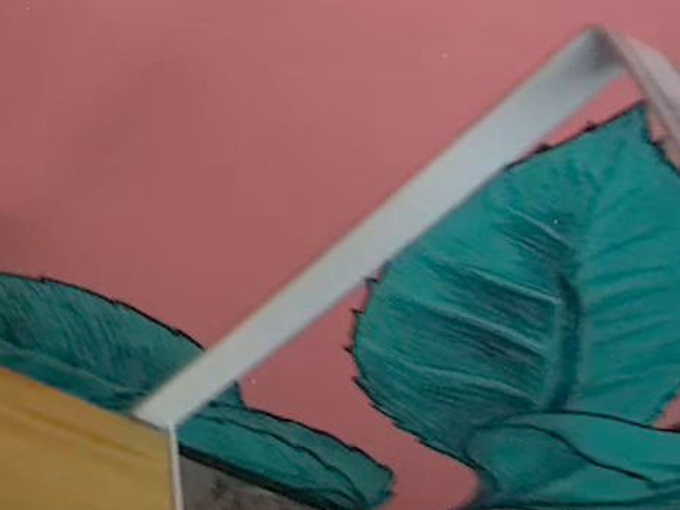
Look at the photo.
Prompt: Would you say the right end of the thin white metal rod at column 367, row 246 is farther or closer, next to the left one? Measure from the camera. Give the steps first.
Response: Ends: right column 615, row 43; left column 144, row 429
Axis, left to right (right, down, forward): [0.64, -0.54, -0.55]
Result: Closer.

